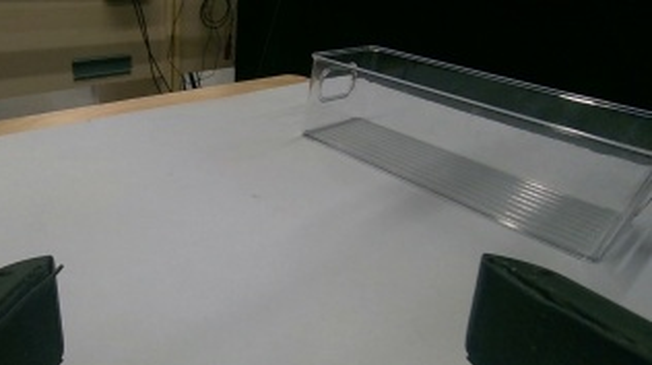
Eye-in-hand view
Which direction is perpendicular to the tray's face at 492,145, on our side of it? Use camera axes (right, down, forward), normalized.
[-0.54, 0.28, -0.79]
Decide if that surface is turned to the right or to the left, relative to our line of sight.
to the left
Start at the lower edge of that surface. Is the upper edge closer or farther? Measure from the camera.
closer
